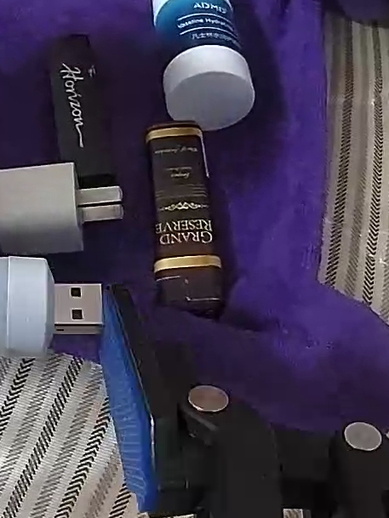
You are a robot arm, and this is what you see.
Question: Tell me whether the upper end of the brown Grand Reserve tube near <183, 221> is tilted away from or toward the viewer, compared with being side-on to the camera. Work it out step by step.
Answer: Ends: upper <170, 122>; lower <192, 319>
Axis, lower to upper (right, down, forward): (-0.10, -0.91, 0.41)
Result: away

